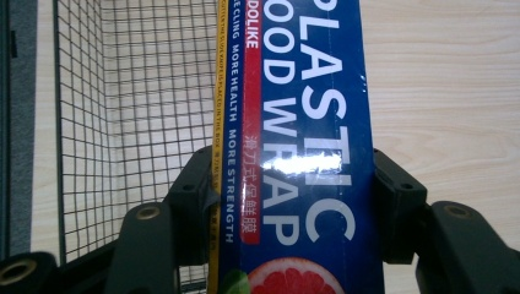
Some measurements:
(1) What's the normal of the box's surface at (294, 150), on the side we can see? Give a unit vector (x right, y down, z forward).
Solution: x=0.14, y=-0.24, z=-0.96
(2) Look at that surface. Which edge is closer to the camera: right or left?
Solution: The left edge
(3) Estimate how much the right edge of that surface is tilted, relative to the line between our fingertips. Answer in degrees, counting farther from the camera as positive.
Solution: 8
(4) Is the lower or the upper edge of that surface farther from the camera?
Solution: The upper edge
